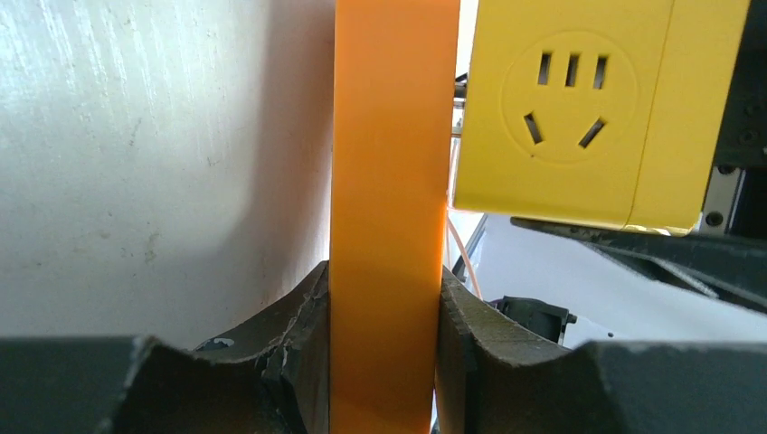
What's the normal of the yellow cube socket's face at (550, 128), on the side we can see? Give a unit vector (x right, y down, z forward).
(-0.12, 0.14, -0.98)
